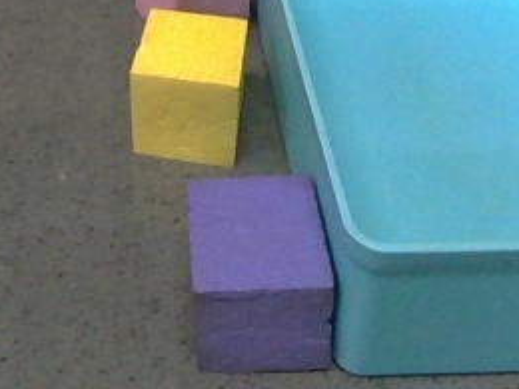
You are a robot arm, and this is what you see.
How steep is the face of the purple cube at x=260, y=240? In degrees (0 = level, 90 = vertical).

1°.

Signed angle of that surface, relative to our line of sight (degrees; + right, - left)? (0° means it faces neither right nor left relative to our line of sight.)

4

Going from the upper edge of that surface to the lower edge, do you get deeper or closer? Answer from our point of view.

Closer.

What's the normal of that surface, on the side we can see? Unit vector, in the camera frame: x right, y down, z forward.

[0.06, -0.64, -0.76]

